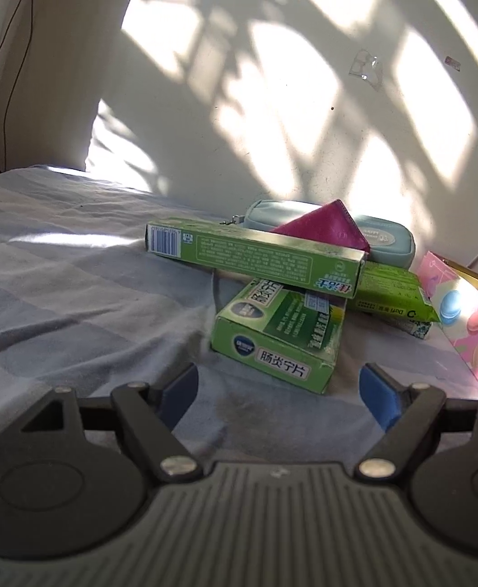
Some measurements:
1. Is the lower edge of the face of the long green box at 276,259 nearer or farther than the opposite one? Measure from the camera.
Farther
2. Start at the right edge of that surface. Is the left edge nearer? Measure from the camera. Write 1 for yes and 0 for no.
0
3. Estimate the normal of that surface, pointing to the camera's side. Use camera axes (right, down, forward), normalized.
x=-0.44, y=0.30, z=-0.84
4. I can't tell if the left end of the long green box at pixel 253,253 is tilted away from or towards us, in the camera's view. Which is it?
Away
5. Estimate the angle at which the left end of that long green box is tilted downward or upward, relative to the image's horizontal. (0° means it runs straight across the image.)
13 degrees up
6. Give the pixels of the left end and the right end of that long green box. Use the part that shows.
146,229 and 360,279
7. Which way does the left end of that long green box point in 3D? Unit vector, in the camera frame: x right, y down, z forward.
x=-0.89, y=-0.25, z=0.39
